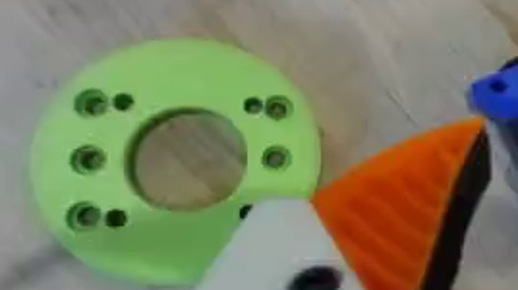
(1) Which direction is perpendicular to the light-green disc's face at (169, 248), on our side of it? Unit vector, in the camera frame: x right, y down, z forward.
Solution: [0.03, -0.05, -1.00]
